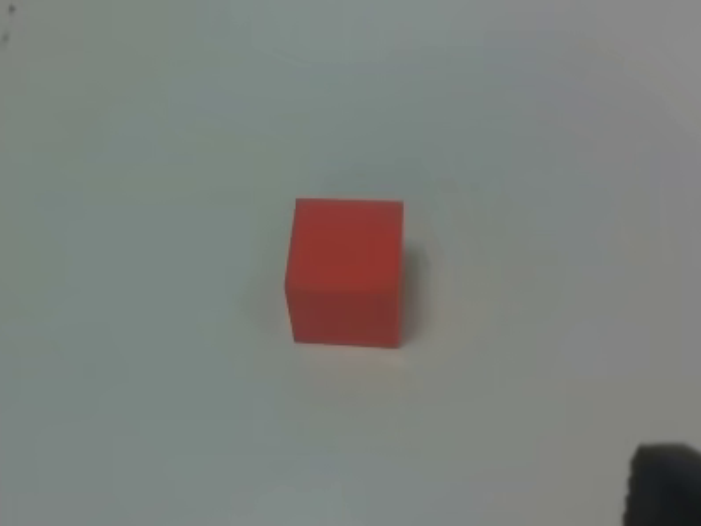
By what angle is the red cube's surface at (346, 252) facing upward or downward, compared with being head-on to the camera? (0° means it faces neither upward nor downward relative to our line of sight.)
36° upward
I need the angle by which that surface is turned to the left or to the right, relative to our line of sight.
4° to the left
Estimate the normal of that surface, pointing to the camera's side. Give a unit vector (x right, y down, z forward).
(-0.05, -0.58, -0.81)
